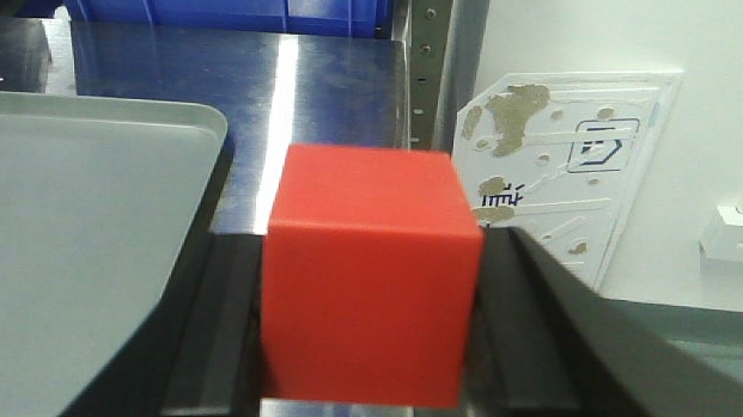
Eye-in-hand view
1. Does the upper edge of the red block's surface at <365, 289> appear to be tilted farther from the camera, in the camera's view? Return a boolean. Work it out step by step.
Normal (right, down, forward): [0.05, 0.51, -0.86]
Result: False
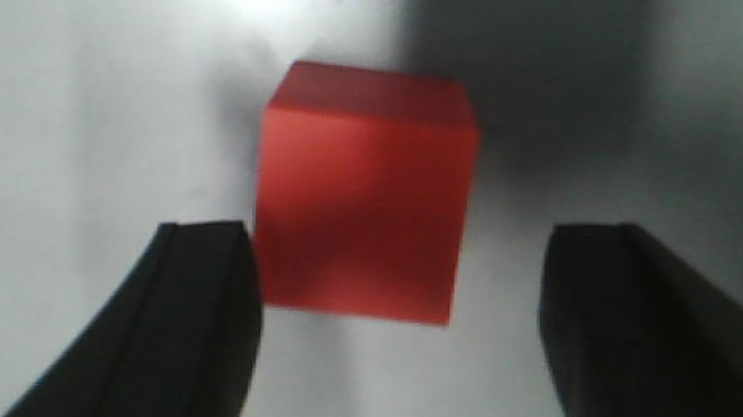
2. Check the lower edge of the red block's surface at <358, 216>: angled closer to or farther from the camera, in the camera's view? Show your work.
Normal (right, down, forward): [-0.05, 0.37, -0.93]
Result: Farther from the camera.
